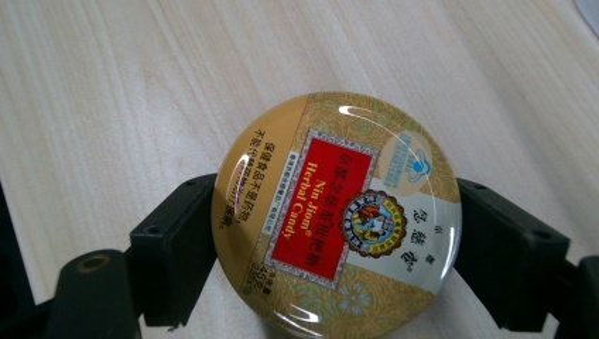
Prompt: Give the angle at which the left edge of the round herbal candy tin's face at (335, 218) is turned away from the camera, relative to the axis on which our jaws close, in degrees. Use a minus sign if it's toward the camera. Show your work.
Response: Normal (right, down, forward): [-0.07, -0.16, -0.98]
Line between the fingertips: [1.00, 0.01, 0.01]
Result: 4

